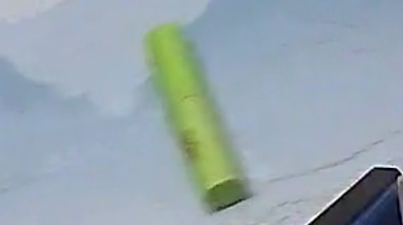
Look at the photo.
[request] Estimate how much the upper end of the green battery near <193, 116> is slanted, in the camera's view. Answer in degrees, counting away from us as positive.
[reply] 38
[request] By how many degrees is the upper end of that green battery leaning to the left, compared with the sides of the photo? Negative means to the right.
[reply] 22
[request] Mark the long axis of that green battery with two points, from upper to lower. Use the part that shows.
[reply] <158, 26> and <232, 205>
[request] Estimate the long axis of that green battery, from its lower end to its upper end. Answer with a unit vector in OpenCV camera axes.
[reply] x=-0.31, y=-0.73, z=0.61
